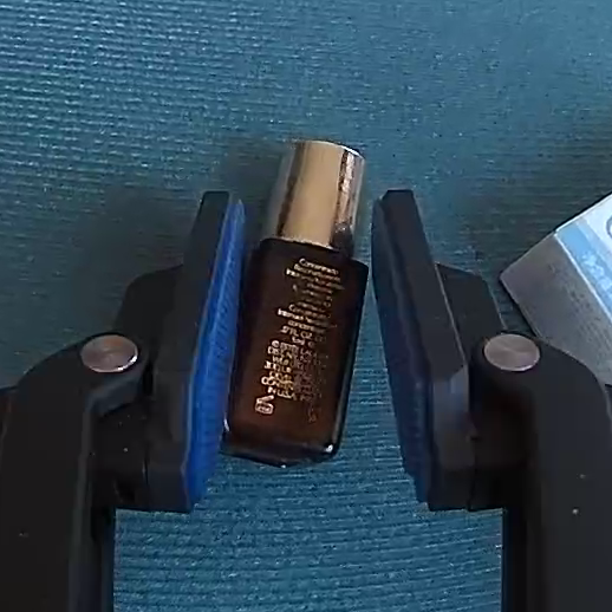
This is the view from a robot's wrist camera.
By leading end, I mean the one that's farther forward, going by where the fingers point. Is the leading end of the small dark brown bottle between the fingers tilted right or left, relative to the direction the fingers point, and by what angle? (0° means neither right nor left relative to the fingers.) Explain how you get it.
Ends: upper x=325, y=141; lower x=279, y=464
Axis, lower to upper (right, down, forward): (0.12, -0.90, 0.43)
Fingers: (-0.02, -0.60, 0.80)
Result: 8° right
